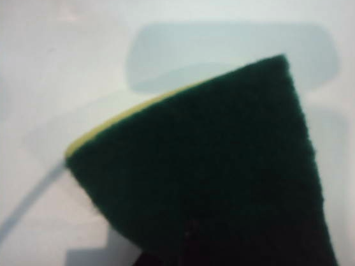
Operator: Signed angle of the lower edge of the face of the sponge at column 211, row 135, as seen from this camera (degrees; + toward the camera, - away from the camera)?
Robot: -2
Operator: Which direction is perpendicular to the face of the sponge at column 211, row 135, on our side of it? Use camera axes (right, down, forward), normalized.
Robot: (0.00, 0.02, -1.00)
